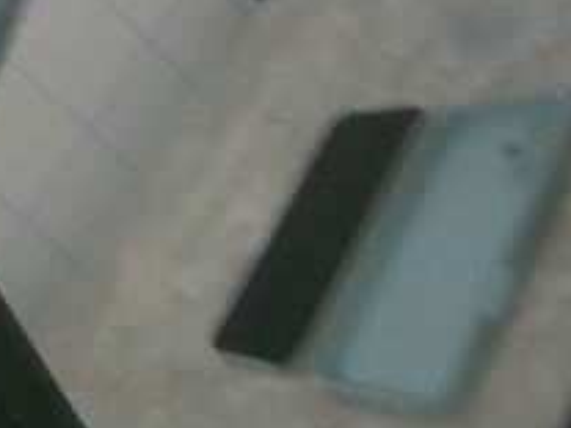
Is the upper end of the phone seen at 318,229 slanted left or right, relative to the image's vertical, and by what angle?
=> 28 degrees right.
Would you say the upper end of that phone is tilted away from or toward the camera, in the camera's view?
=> Away from the camera.
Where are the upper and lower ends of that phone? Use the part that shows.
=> 390,92 and 245,368
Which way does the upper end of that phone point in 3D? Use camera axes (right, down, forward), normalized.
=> x=0.45, y=-0.81, z=0.37
